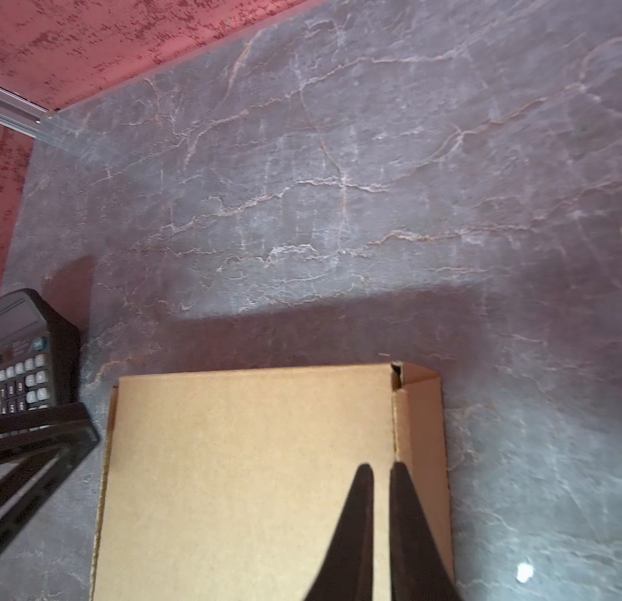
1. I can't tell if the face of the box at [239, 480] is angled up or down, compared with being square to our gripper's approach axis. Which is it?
Up
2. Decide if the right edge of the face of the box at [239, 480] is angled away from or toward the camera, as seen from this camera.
Toward
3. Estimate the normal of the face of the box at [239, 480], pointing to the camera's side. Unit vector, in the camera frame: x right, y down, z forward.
(-0.61, -0.13, -0.78)
